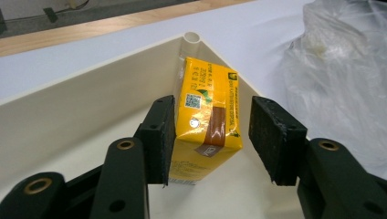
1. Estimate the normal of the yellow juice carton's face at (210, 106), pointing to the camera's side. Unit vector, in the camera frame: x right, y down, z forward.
(0.18, -0.48, -0.86)
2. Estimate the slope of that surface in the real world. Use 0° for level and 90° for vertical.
2°
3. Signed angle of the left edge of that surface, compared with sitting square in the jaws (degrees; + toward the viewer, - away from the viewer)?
10
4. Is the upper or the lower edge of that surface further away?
The upper edge
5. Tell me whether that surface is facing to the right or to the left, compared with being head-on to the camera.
To the right
